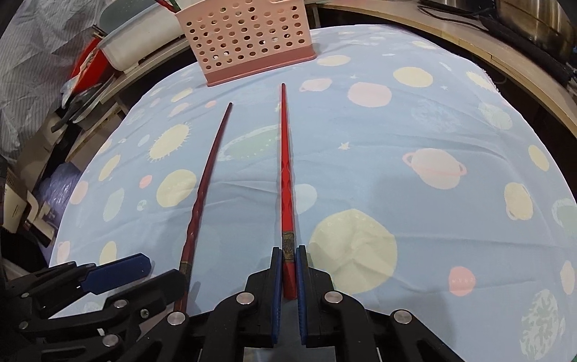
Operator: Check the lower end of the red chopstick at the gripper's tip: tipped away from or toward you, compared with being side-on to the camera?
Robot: toward
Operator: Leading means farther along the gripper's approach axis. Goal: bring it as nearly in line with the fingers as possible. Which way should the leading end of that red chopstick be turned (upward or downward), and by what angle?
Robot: turn it 39 degrees down
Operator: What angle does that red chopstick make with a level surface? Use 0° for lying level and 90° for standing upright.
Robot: 1 degree
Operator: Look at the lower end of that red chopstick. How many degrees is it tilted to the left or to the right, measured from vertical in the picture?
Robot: 2 degrees right
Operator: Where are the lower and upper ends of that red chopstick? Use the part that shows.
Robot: [290, 299] and [283, 83]
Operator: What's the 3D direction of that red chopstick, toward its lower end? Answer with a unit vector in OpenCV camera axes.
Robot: x=0.03, y=0.75, z=-0.66
